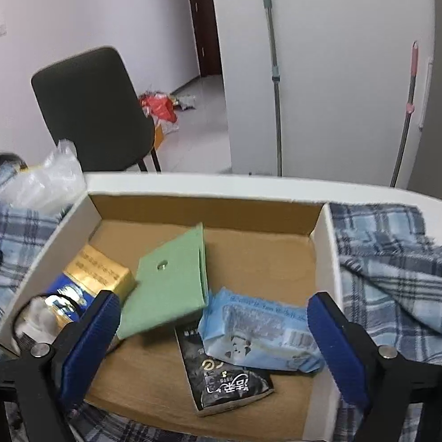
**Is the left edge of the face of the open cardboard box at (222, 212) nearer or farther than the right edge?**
Farther.

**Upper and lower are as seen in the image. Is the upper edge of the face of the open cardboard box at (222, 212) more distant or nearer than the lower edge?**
Nearer.

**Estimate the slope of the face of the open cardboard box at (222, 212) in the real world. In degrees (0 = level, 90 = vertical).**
85°.

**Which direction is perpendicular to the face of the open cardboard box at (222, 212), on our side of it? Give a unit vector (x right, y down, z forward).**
[-0.19, 0.63, -0.75]

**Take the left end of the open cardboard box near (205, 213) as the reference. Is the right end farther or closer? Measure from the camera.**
Closer.

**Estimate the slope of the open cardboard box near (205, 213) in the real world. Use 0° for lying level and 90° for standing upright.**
0°.

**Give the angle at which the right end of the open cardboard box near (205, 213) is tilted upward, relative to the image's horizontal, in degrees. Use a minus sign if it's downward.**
-3

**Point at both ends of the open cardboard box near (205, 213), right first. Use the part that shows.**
(320, 220) and (89, 207)

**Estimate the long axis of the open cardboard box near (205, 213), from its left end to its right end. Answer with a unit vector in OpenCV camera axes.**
[0.98, 0.06, -0.20]

